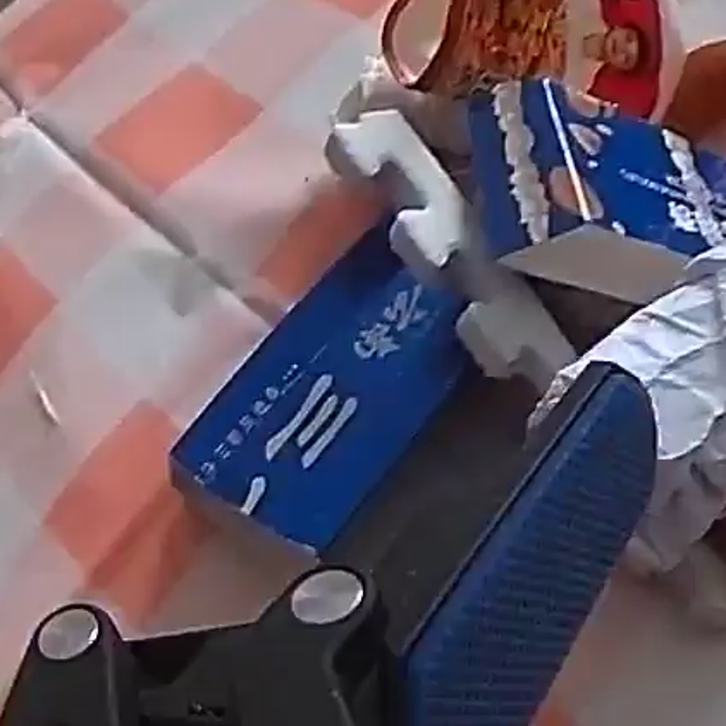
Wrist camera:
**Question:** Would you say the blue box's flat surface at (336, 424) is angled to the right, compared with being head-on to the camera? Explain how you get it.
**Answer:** Normal (right, down, forward): (-0.33, -0.59, -0.73)
Result: no

